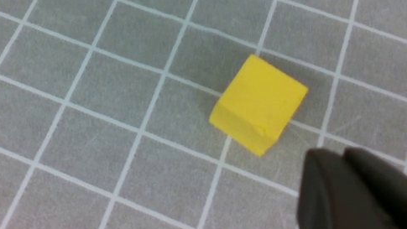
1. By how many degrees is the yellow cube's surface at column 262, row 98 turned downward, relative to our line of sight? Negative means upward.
-20
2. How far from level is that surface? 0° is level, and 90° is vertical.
1°
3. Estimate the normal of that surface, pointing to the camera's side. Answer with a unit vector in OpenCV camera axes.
(0.13, -0.29, -0.95)
